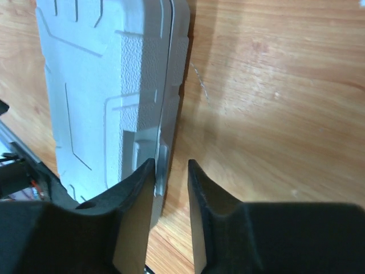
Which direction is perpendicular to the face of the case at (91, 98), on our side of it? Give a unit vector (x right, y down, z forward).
(-0.63, 0.29, -0.72)

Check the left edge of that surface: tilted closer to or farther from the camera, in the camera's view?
Farther from the camera

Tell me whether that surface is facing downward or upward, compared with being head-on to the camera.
Downward

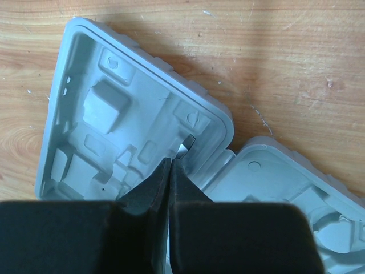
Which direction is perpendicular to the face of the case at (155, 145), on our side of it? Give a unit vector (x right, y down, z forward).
(-0.32, 0.41, -0.86)

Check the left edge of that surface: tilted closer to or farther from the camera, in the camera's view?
Farther from the camera

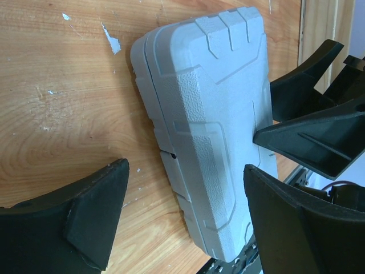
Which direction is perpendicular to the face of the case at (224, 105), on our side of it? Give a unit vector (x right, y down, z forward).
(0.73, 0.11, -0.67)

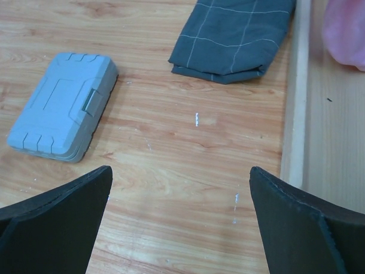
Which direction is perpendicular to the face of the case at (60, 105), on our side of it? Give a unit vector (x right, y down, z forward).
(-0.14, -0.44, -0.89)

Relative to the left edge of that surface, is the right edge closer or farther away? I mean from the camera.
Closer

